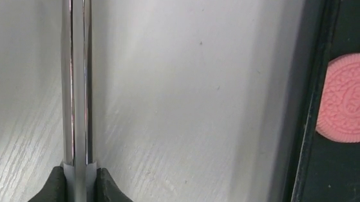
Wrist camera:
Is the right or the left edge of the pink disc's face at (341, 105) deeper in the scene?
The right edge.
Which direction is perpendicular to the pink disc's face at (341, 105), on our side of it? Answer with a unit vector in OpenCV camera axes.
[0.26, -0.03, -0.96]
